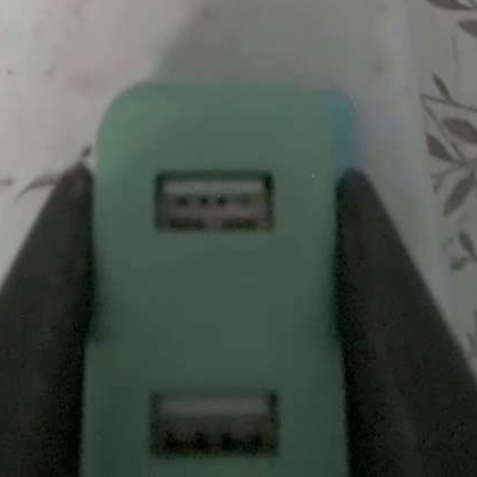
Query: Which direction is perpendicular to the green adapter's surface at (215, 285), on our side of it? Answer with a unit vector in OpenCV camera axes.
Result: (-0.01, 0.16, -0.99)
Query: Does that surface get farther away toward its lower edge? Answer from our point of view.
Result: Yes.
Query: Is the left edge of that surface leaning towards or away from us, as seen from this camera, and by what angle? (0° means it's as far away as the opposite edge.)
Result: Away from us by 2°.
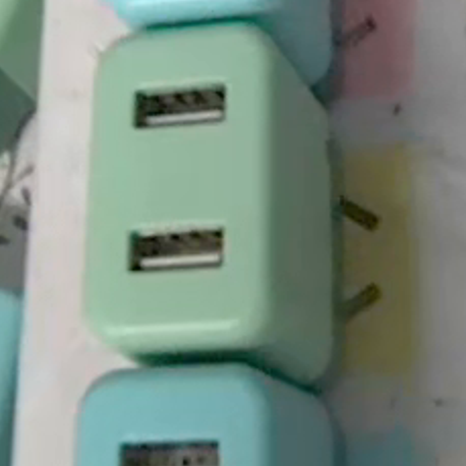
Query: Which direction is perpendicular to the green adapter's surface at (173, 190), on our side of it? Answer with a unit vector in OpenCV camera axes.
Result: (-0.28, -0.25, -0.93)
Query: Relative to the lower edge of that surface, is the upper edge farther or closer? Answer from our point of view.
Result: Farther.
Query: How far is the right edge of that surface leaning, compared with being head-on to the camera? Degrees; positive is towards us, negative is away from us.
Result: 19
